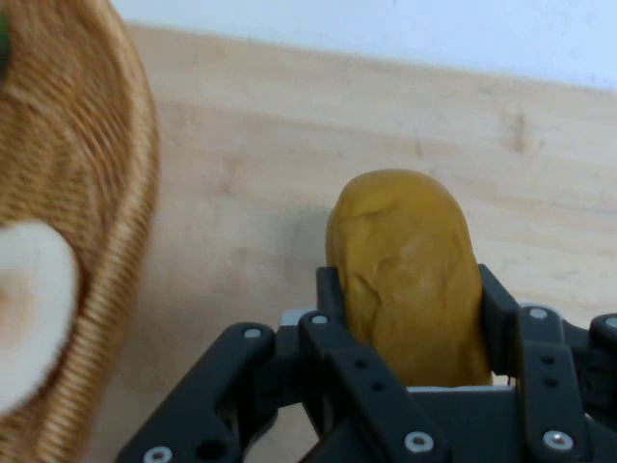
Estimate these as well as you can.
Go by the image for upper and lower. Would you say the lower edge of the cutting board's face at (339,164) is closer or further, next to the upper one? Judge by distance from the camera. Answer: closer
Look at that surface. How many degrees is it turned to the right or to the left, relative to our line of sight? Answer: 3° right
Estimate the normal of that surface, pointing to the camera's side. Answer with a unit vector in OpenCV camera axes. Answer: x=-0.01, y=-0.33, z=-0.94
